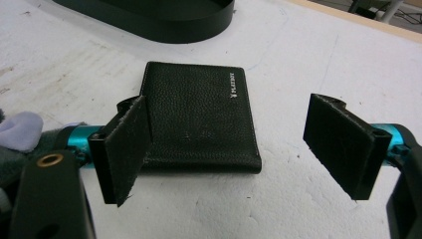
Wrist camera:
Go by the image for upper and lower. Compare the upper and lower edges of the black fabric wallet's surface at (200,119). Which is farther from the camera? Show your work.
Normal (right, down, forward): (0.07, -0.59, -0.80)
Result: upper
